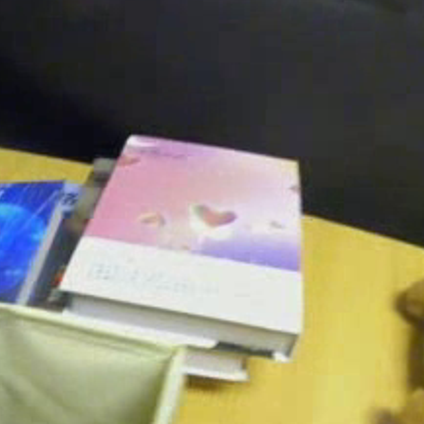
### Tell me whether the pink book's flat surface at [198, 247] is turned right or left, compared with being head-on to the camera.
right

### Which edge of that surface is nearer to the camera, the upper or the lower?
lower

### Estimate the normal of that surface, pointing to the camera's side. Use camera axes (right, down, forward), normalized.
x=0.13, y=-0.83, z=-0.54

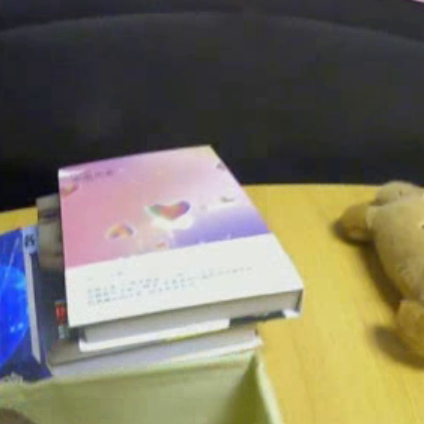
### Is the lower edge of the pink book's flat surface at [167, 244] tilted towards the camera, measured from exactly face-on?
yes

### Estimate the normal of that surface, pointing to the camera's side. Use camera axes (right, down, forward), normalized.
x=-0.04, y=-0.84, z=-0.55

